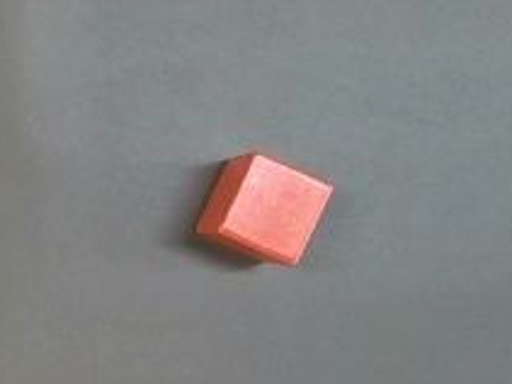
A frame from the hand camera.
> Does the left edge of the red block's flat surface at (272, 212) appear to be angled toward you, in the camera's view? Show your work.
Normal (right, down, forward): [0.35, -0.09, -0.93]
Result: yes
